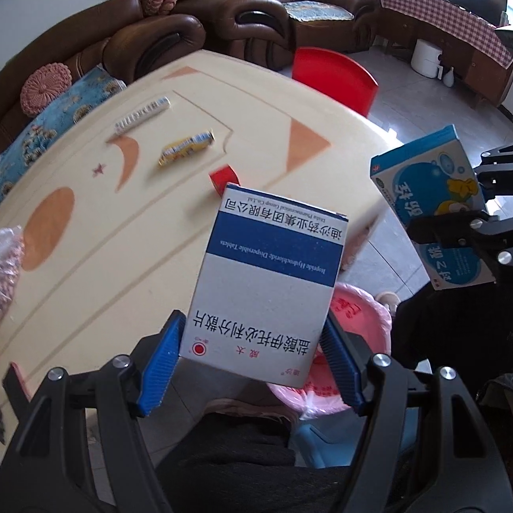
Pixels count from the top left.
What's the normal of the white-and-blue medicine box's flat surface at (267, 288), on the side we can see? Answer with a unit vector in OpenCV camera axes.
(0.00, -0.09, -1.00)
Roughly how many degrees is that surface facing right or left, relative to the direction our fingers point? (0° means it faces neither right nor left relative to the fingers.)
2° left
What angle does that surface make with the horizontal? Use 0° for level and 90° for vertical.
18°
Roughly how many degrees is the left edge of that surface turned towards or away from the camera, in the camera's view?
3° towards
